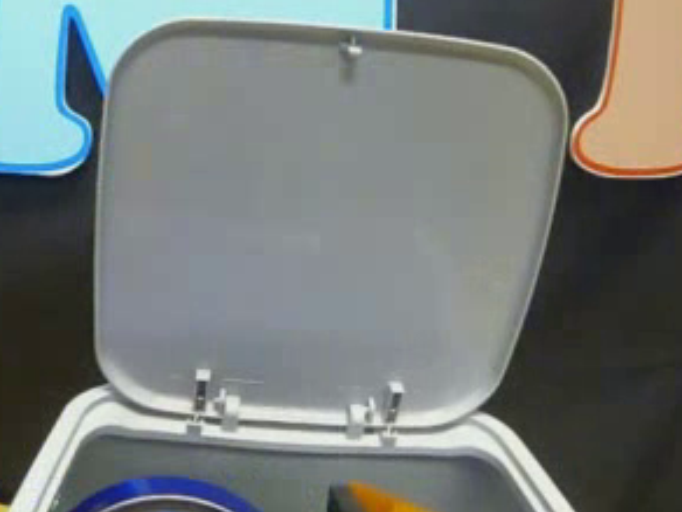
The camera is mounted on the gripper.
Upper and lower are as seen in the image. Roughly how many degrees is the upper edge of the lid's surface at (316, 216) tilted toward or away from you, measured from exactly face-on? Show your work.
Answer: Normal (right, down, forward): (0.13, 0.38, -0.91)
Result: Toward me by 19 degrees
